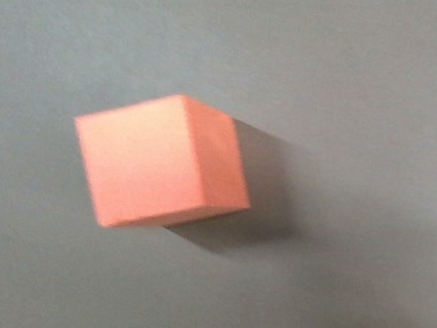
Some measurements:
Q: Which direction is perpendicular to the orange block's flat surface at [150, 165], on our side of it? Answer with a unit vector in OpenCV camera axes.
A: (-0.44, -0.08, -0.89)
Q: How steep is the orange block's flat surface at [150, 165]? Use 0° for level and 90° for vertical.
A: 1 deg
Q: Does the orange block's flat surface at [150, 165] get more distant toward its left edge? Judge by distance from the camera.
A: Yes
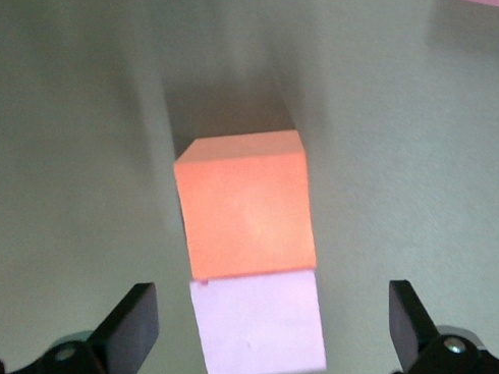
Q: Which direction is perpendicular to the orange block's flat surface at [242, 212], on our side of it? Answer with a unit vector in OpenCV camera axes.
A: (-0.07, 0.28, -0.96)
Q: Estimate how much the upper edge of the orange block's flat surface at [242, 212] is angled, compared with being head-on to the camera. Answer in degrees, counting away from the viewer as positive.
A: -20
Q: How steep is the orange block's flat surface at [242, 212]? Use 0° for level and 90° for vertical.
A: 3 deg
